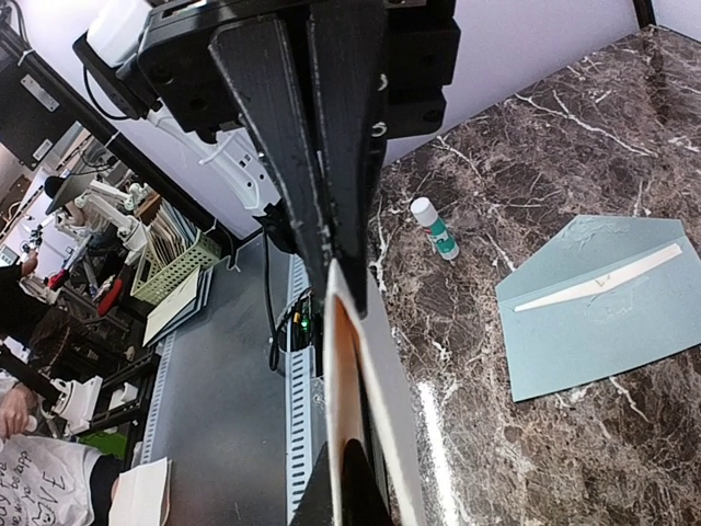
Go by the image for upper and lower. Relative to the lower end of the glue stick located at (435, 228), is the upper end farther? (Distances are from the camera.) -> no
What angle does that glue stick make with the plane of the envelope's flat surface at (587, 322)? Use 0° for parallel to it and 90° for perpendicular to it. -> 89 deg
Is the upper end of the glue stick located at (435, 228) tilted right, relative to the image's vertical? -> no
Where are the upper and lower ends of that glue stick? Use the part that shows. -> (415, 199) and (454, 258)
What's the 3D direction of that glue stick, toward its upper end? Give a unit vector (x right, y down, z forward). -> [-0.56, -0.56, -0.61]
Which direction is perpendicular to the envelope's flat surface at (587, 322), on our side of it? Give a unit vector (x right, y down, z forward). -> [-0.56, -0.56, -0.62]
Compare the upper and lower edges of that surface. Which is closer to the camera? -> the lower edge
